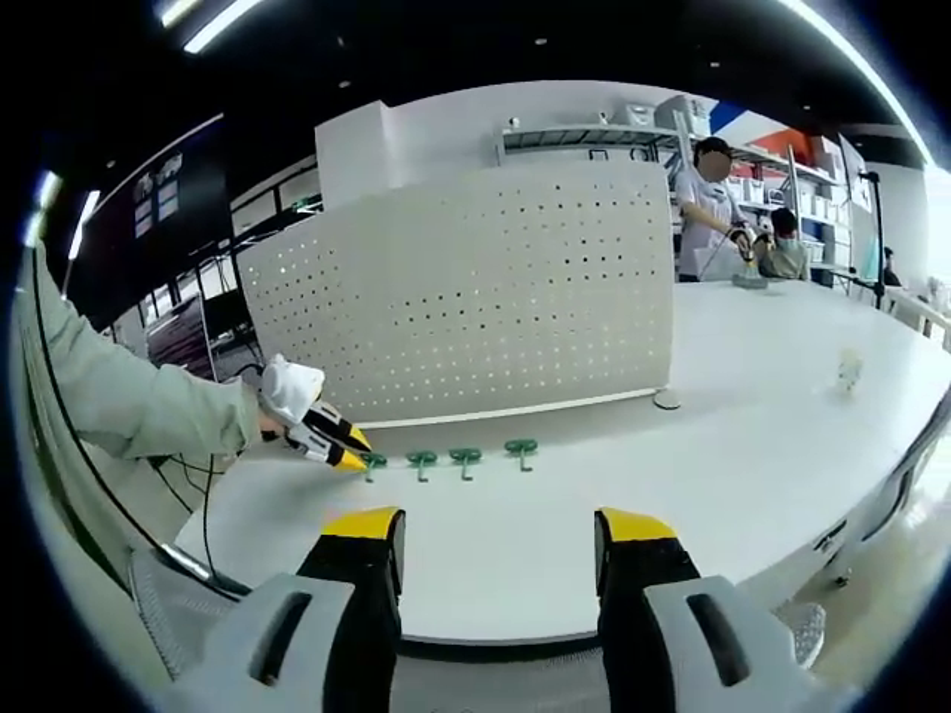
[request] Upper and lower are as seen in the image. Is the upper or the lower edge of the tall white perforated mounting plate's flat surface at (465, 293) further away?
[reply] lower
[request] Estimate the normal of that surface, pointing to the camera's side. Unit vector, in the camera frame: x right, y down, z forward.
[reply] [-0.08, 0.39, -0.92]
